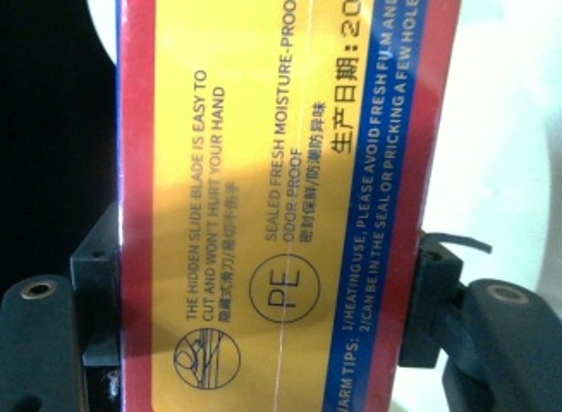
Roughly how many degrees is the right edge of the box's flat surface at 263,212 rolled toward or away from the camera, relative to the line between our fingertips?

toward by 1 degree

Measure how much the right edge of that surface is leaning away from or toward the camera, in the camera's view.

away by 8 degrees

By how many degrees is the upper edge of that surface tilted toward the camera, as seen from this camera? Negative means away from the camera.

15

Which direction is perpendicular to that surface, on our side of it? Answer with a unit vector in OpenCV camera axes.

(0.17, 0.24, -0.96)

